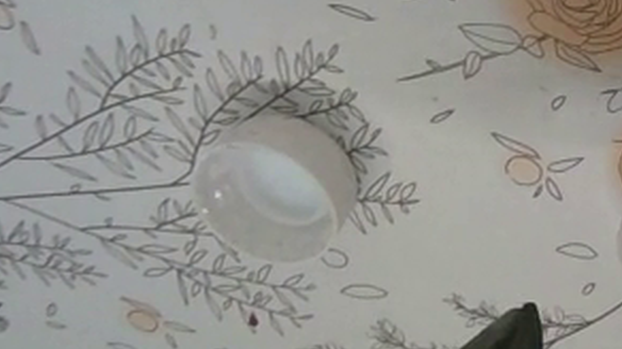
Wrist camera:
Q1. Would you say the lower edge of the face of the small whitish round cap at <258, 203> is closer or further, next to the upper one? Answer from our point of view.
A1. further

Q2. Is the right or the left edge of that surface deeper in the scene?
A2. the left edge

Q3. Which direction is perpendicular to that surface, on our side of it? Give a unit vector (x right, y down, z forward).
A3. (-0.45, 0.41, -0.79)

